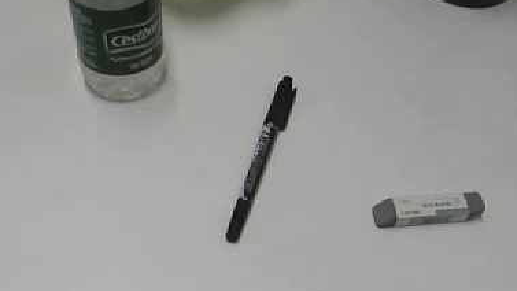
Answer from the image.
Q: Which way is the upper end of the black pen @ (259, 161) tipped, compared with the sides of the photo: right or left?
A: right
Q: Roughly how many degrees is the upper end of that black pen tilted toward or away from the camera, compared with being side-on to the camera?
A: away by 40 degrees
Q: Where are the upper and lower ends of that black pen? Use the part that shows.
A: (291, 77) and (230, 242)
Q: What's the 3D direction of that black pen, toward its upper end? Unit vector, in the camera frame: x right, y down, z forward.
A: [0.27, -0.71, 0.65]
